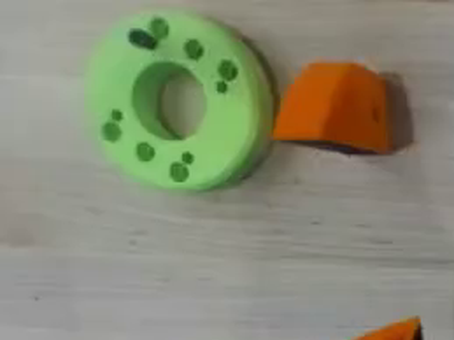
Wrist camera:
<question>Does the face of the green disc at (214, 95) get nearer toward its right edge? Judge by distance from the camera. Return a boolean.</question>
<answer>true</answer>
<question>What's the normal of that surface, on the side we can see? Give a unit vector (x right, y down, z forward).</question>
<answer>[-0.50, -0.01, -0.87]</answer>
